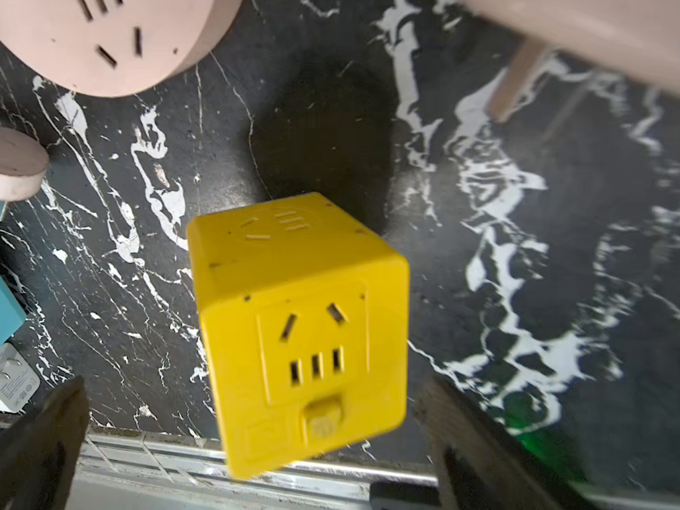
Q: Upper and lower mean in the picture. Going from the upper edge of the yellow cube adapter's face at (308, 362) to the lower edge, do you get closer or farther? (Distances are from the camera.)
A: farther
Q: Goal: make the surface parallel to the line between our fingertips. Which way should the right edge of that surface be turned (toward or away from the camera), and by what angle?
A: turn it toward the camera by 13°
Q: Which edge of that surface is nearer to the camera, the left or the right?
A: the left edge
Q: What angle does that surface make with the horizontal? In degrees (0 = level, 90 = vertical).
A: 35°
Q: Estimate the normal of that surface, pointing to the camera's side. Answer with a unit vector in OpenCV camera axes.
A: (0.42, 0.35, -0.84)
